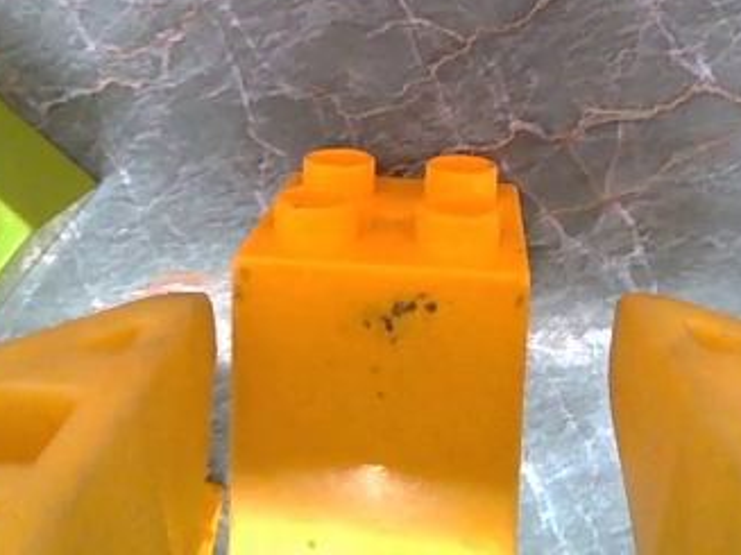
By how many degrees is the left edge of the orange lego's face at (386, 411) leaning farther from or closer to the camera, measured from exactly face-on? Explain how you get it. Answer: Normal (right, down, forward): [-0.09, 0.31, -0.95]
Result: Farther by 4 degrees
